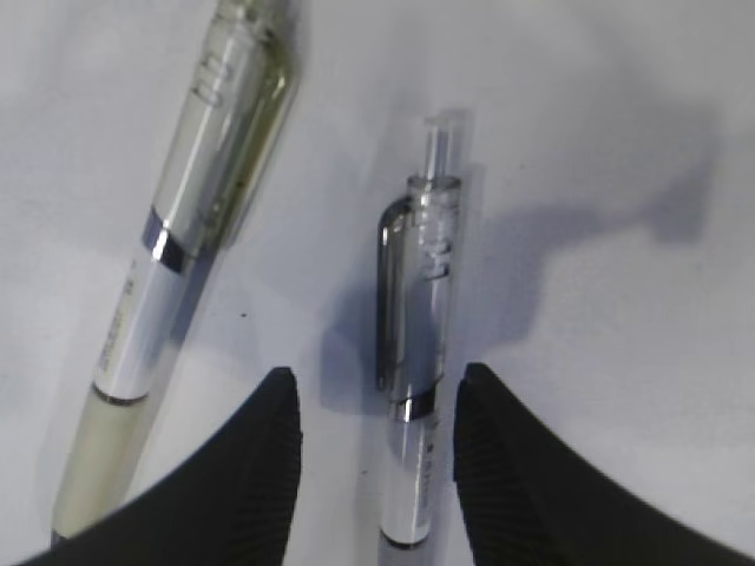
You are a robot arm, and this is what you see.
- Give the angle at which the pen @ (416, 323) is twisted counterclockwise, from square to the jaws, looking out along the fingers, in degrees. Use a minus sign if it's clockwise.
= -3
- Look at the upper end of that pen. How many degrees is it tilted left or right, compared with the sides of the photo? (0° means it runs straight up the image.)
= Right by 4 degrees.
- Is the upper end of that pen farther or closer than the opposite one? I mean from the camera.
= Closer.
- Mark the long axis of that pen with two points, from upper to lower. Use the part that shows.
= (430, 117) and (400, 548)
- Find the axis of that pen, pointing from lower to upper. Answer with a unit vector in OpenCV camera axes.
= (0.05, -0.95, -0.30)
